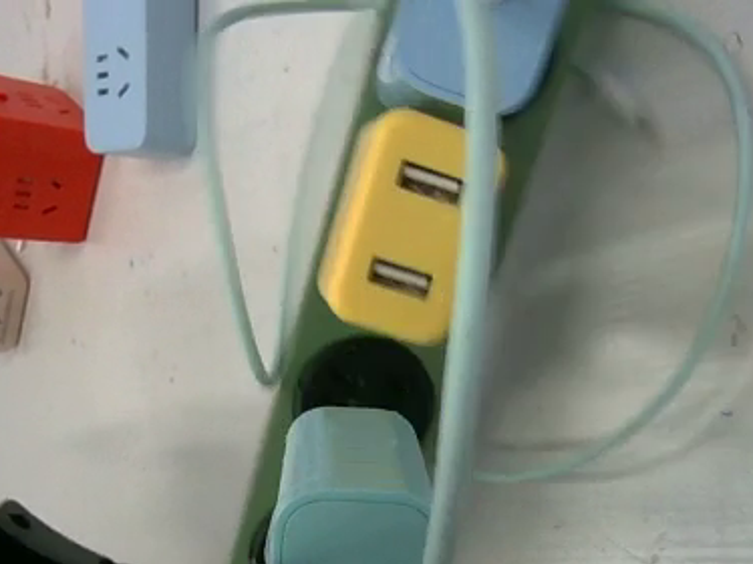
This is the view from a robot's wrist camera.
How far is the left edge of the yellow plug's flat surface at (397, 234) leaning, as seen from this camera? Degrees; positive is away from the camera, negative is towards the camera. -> -3
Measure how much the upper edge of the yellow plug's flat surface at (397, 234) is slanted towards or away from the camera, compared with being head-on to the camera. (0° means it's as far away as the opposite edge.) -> 1° towards
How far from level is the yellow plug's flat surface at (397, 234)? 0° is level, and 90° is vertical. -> 46°
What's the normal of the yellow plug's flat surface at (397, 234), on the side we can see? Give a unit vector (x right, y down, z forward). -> [0.03, 0.07, -1.00]
